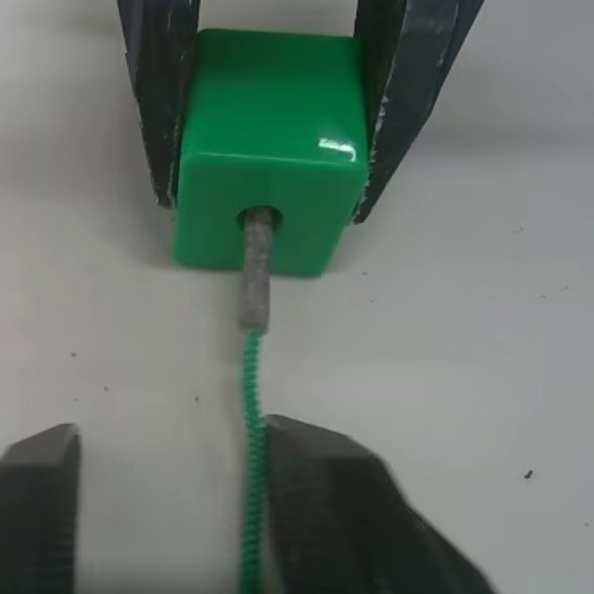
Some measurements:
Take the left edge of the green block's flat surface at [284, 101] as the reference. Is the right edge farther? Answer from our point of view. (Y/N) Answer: Y
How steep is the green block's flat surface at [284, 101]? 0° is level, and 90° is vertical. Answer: 5°
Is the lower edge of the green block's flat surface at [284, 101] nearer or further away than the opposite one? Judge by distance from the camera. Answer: Nearer
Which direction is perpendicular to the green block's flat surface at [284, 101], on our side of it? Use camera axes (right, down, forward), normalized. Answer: (0.21, -0.51, -0.84)
